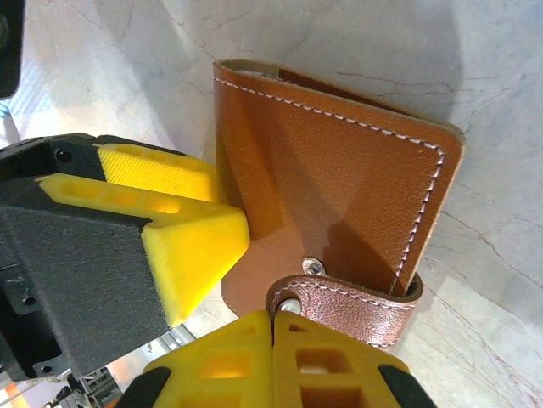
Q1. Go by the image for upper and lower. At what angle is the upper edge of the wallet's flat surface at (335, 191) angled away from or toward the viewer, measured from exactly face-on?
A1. Toward the viewer by 23 degrees

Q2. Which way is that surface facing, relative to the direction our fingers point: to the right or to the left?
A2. To the left

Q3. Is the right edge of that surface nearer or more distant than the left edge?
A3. Nearer

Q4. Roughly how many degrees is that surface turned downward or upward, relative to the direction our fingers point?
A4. Downward by 2 degrees

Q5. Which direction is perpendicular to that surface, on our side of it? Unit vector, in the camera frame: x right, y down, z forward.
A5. [-0.62, 0.37, -0.69]

